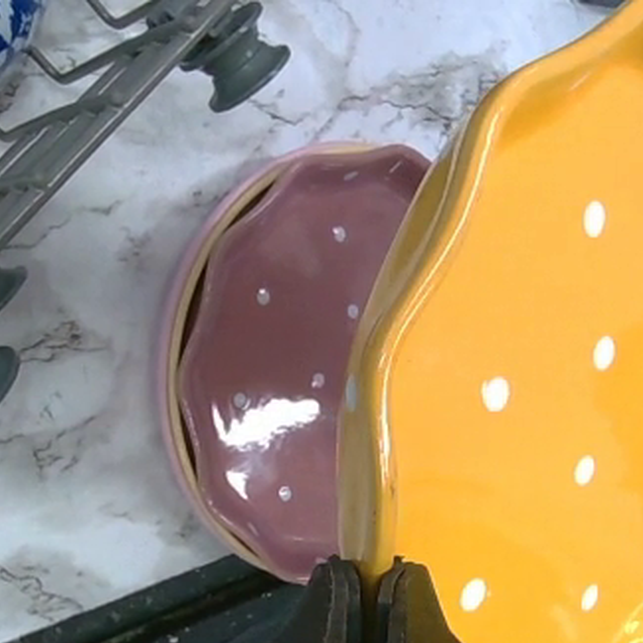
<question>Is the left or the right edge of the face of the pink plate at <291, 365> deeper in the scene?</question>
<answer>Right.</answer>
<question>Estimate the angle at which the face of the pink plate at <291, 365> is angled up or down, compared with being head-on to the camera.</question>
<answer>Down by 8°.</answer>
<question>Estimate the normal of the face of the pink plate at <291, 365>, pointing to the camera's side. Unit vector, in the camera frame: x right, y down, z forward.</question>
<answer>x=0.58, y=0.07, z=-0.81</answer>
